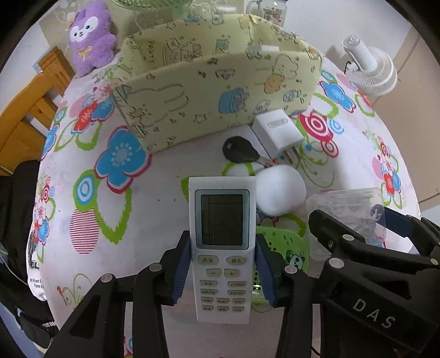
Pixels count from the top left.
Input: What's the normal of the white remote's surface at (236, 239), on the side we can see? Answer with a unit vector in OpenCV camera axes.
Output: [-0.14, -0.08, -0.99]
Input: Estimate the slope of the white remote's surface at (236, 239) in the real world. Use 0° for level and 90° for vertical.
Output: 18 deg
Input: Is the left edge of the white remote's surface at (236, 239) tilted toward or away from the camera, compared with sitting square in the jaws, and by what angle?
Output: away by 8 deg
